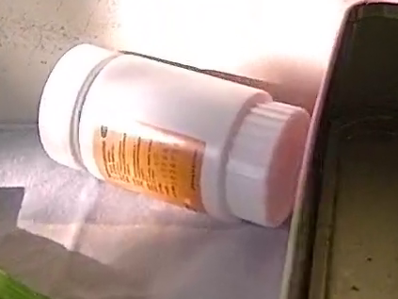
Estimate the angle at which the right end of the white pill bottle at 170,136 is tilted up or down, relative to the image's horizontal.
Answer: 19 degrees down
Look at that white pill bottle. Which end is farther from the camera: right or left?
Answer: left
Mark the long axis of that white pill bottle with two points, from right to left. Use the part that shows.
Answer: 301,179 and 43,91
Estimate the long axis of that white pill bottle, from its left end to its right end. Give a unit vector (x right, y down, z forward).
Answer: (0.88, 0.28, -0.38)
